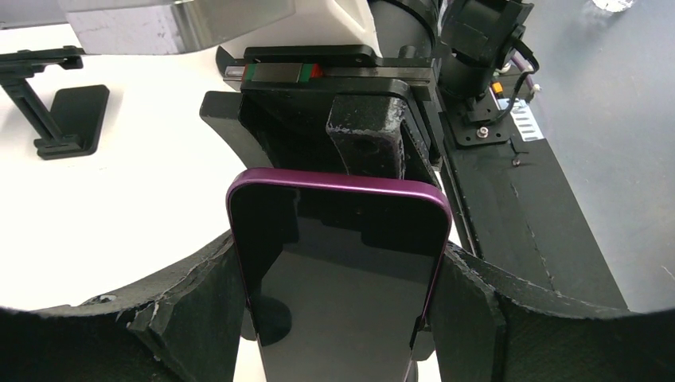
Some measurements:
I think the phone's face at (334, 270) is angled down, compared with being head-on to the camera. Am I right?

Yes

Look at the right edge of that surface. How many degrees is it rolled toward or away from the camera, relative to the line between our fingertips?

Toward by 5 degrees

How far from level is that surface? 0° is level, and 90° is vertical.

59 degrees

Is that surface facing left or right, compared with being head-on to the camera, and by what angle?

Left by 9 degrees

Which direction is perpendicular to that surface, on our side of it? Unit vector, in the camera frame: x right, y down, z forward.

x=-0.11, y=0.53, z=-0.84

